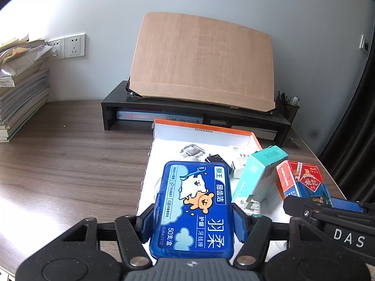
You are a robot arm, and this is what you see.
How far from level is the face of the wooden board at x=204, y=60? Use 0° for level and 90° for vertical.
56 degrees

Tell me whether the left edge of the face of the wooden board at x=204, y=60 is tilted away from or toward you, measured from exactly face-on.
toward me

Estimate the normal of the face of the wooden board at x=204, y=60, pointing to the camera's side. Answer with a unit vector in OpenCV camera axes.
(0.13, 0.00, -0.99)

